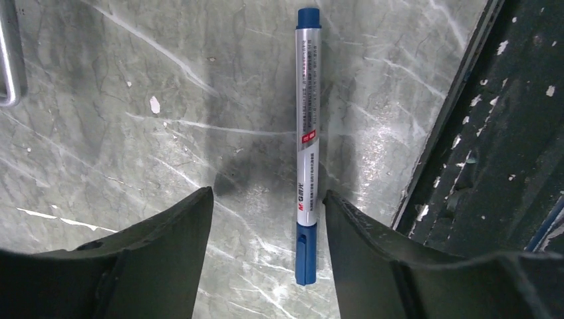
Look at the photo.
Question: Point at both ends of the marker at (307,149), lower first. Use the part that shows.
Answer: (307,285) and (307,8)

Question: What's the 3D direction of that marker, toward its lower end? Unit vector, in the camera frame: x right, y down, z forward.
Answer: (0.03, 0.94, 0.35)

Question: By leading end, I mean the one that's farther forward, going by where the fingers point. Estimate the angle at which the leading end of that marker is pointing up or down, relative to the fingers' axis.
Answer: 60° up

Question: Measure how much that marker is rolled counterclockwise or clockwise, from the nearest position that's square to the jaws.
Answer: 3° counterclockwise

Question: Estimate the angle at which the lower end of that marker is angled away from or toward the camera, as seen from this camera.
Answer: 23° away

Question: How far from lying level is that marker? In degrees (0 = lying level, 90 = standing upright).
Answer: 1°

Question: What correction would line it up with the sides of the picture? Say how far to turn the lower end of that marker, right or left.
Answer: 0°

